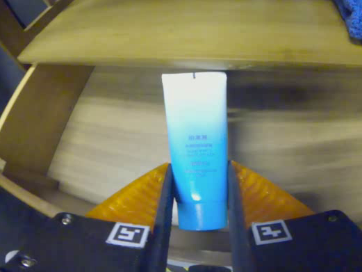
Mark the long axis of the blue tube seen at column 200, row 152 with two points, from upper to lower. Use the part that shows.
column 195, row 72 and column 204, row 230
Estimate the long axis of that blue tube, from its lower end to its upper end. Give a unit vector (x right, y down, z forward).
x=-0.04, y=-0.99, z=-0.10
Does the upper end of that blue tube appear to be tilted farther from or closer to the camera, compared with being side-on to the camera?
closer
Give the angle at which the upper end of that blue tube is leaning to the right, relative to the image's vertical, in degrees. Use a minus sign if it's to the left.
-3
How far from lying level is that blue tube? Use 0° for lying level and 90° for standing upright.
26 deg
